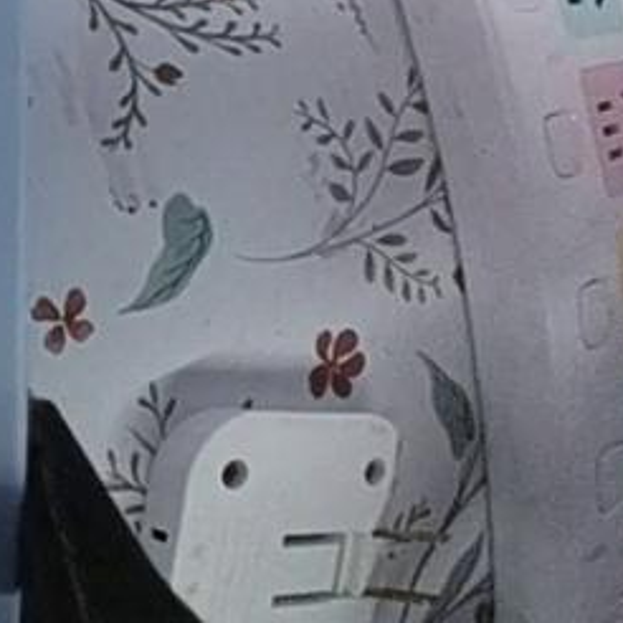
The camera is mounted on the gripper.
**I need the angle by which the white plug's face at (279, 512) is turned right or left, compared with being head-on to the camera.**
Right by 37°.

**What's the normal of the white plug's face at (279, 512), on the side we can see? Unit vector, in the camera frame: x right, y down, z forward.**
[0.61, -0.05, -0.79]

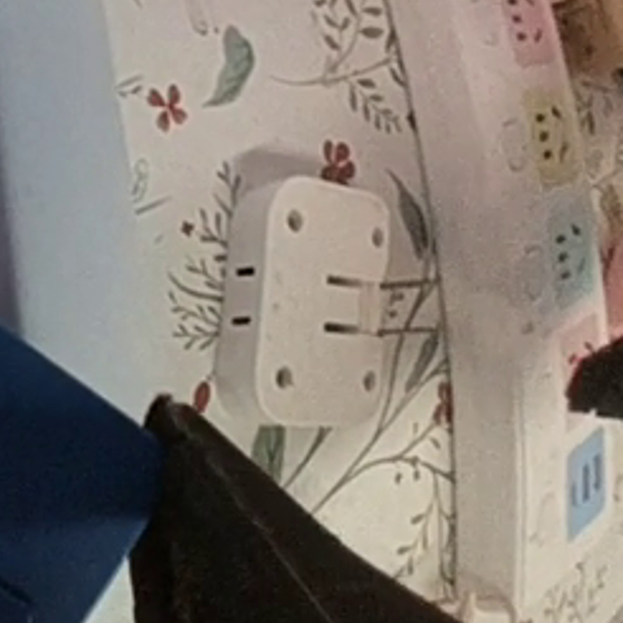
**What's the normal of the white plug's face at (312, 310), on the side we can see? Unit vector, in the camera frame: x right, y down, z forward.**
[0.74, -0.03, -0.67]

